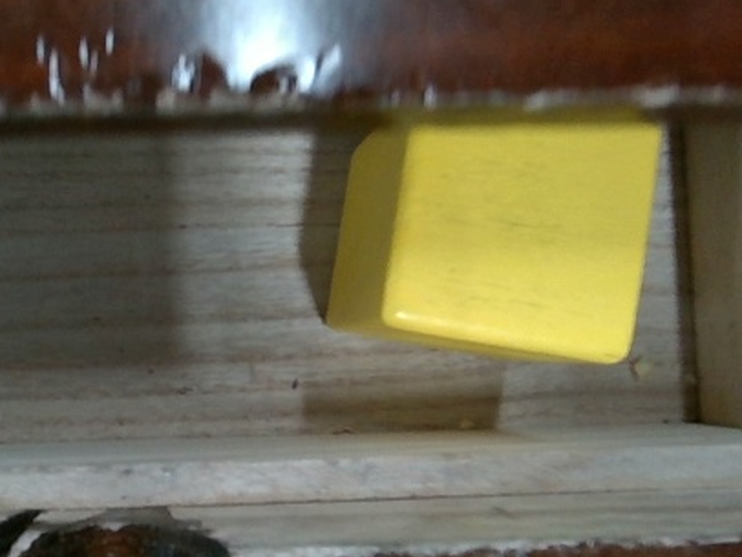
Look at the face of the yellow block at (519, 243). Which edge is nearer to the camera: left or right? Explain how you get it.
Normal (right, down, forward): [0.30, -0.07, -0.95]
Result: Left.
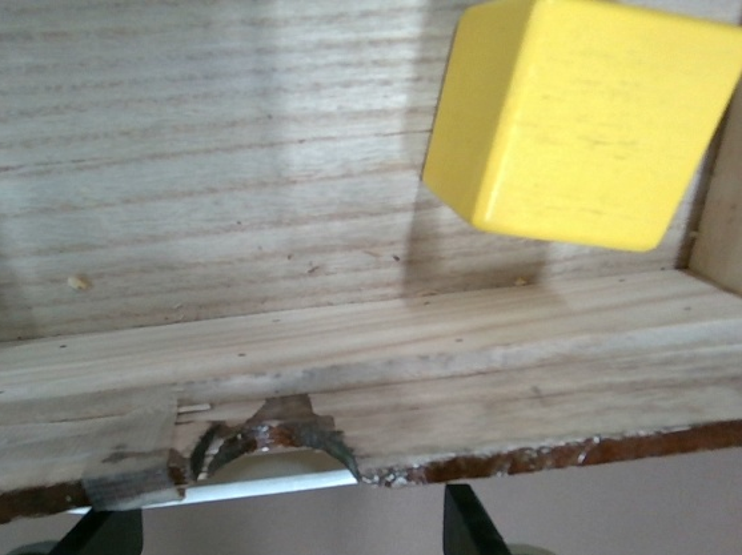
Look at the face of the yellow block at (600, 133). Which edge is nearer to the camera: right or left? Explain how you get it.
Normal (right, down, forward): [0.15, 0.33, -0.93]
Result: Left.
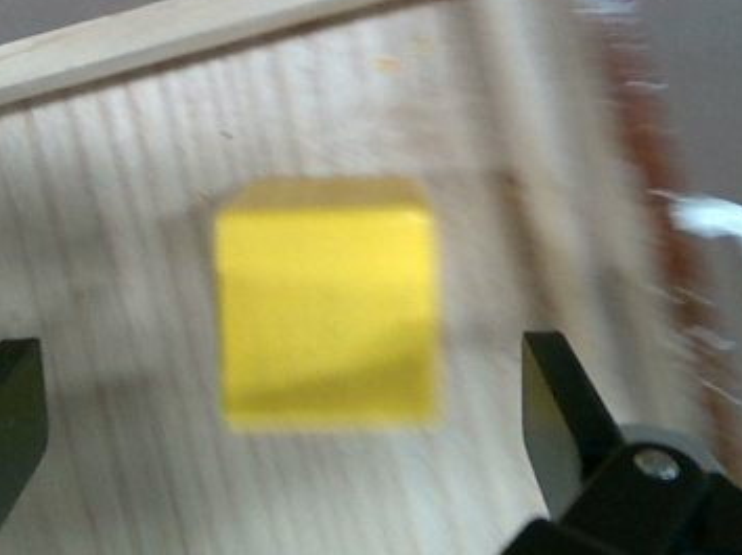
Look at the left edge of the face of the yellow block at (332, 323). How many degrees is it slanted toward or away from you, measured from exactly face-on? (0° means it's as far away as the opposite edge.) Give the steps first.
Normal (right, down, forward): [-0.08, 0.30, -0.95]
Result: 8° away.
